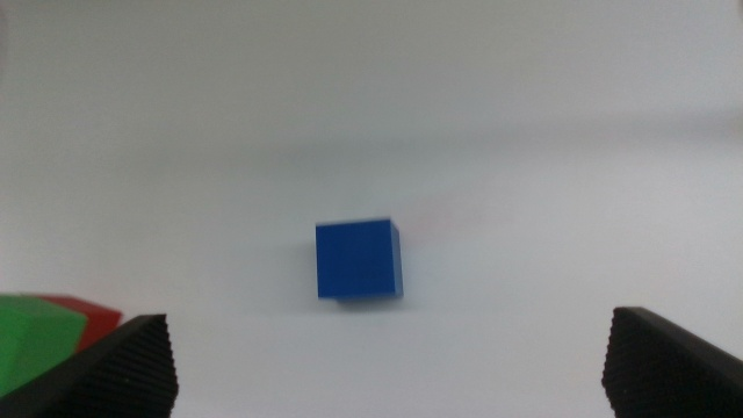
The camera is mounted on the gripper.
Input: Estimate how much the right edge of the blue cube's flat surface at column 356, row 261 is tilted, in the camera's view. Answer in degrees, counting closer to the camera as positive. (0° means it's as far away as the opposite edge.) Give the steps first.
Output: Normal (right, down, forward): (-0.19, -0.16, -0.97)
Result: 13
